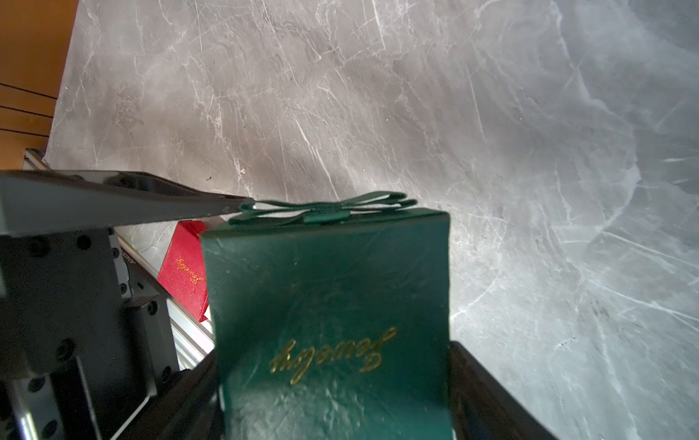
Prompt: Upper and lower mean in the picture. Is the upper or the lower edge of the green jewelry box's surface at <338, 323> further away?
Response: Lower

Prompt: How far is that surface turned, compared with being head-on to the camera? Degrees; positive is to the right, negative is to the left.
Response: 4

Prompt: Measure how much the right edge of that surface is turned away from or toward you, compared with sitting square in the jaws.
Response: Away by 4 degrees

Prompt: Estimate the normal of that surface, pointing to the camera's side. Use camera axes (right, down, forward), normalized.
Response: (0.11, 0.12, -0.99)

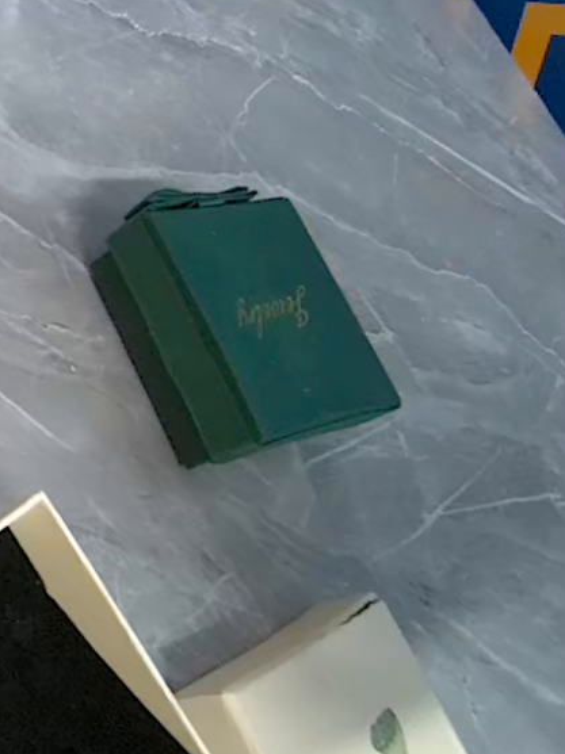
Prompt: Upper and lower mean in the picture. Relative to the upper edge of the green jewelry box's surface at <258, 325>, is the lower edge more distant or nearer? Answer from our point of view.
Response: Nearer

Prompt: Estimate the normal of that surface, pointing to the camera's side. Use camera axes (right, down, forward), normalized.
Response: (0.75, -0.40, -0.53)

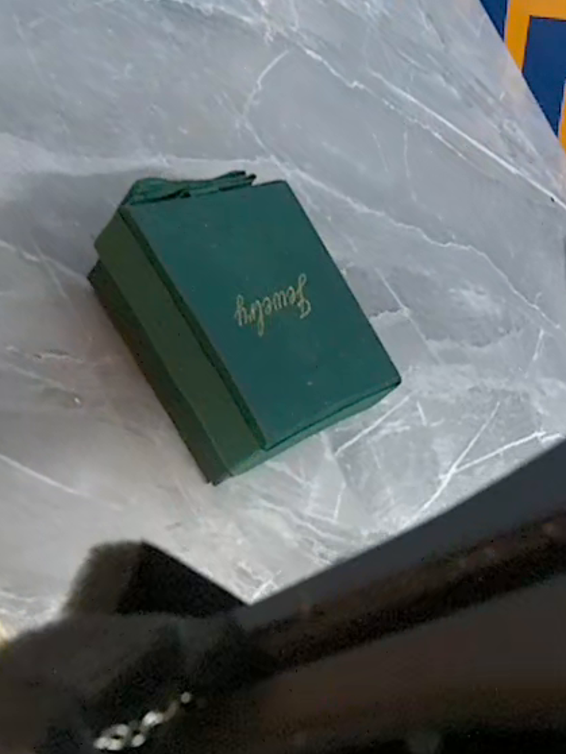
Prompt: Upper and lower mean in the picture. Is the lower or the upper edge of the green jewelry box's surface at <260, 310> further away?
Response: Upper

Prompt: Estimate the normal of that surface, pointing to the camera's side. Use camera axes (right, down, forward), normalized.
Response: (0.59, -0.49, -0.64)

